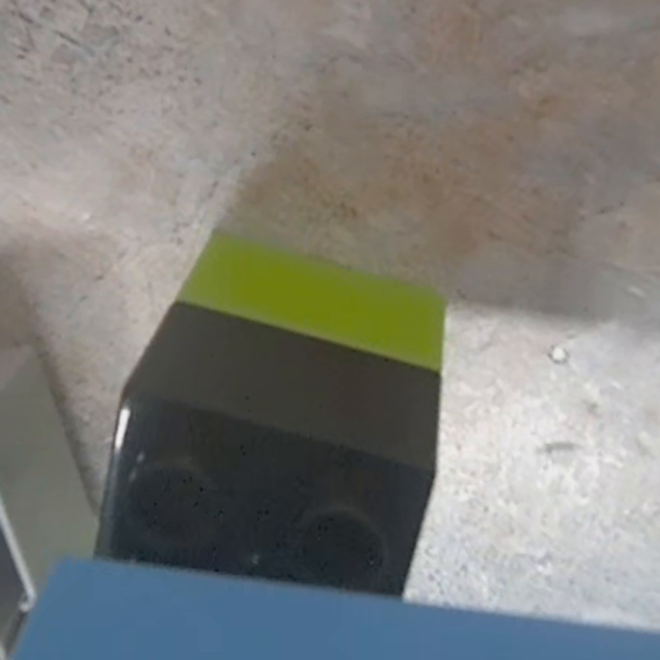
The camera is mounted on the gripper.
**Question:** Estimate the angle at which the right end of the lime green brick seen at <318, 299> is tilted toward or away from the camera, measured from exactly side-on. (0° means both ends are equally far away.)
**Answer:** 1 degree toward

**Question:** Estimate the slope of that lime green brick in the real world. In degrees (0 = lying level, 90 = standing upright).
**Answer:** 0 degrees

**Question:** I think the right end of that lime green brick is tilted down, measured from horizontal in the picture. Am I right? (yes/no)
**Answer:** yes

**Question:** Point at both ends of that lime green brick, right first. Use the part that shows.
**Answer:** <448, 337> and <189, 262>

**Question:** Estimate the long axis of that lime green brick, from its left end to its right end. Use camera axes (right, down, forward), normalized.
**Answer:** (0.96, 0.26, -0.01)

